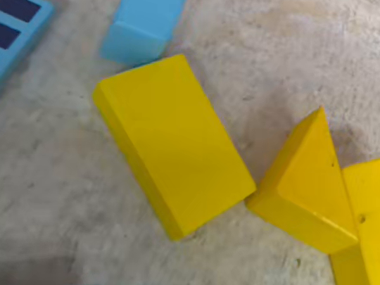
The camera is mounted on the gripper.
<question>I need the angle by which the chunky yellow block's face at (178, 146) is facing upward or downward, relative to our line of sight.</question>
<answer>17 degrees up.</answer>
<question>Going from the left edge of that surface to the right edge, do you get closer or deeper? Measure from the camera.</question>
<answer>Deeper.</answer>
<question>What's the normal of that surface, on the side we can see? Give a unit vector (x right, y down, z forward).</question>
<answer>(0.27, -0.28, -0.92)</answer>
